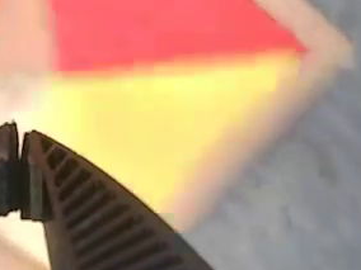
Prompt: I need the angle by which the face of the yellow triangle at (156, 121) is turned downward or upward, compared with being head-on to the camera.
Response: downward by 18 deg

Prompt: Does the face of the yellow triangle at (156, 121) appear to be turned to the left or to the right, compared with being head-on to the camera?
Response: to the right

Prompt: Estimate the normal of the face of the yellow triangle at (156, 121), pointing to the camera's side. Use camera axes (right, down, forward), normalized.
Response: [0.18, 0.33, -0.93]

